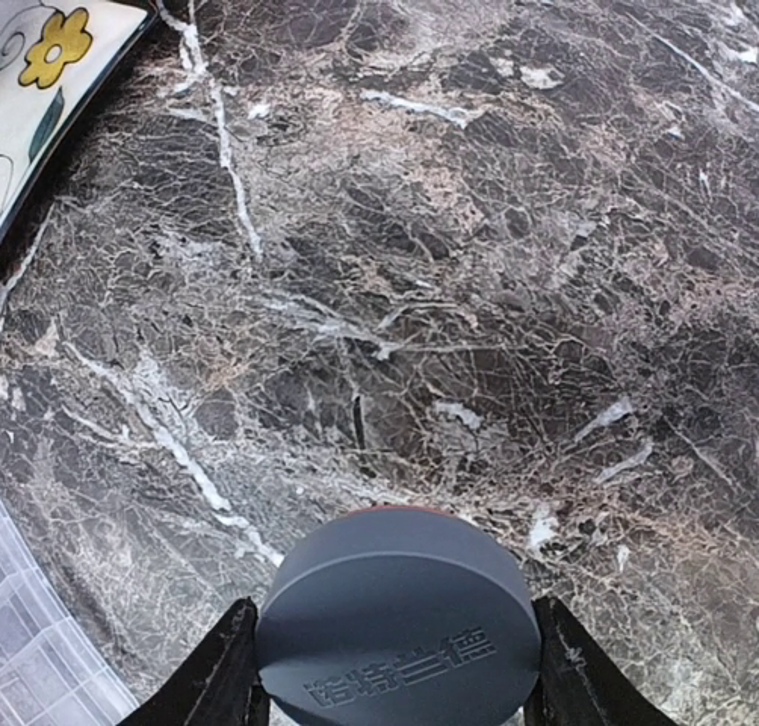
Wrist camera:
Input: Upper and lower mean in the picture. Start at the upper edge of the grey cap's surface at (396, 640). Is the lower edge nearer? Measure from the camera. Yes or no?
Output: No.
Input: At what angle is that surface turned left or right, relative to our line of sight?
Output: 1 degree left.
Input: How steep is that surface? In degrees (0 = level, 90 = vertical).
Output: 14 degrees.
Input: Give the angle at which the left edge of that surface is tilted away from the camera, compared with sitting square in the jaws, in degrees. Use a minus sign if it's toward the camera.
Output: 1
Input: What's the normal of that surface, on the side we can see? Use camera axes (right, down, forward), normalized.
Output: [-0.05, 0.13, -0.99]
